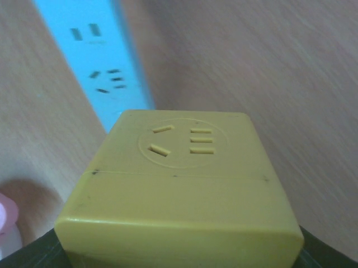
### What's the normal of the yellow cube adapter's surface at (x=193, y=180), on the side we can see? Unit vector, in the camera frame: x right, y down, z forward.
(0.02, -0.85, -0.52)

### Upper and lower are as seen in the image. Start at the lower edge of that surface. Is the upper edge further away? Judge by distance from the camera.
yes

